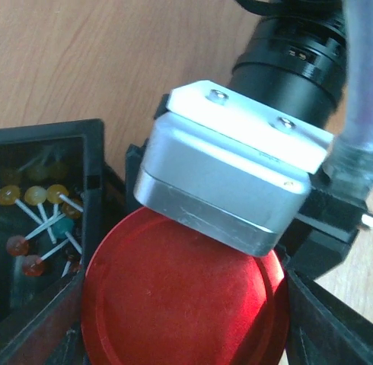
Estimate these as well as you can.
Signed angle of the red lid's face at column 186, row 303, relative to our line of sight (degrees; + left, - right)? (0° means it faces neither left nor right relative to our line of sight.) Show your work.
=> Normal (right, down, forward): x=-0.05, y=-0.17, z=-0.98
Result: 3
